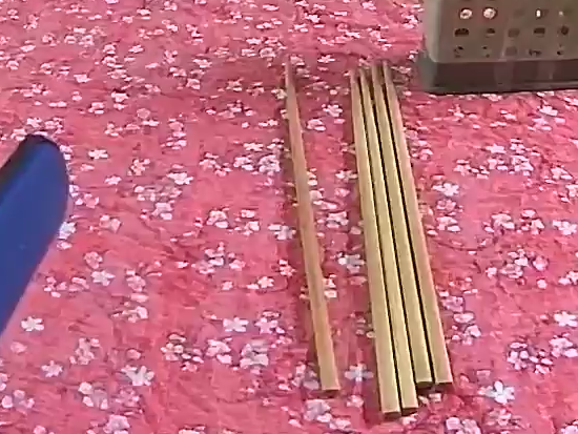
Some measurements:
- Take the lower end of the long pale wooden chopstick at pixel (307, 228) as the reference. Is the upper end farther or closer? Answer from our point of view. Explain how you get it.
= Ends: upper (286, 62); lower (331, 392)
Axis, lower to upper (right, down, forward): [-0.06, -0.68, 0.73]
Result: Farther.
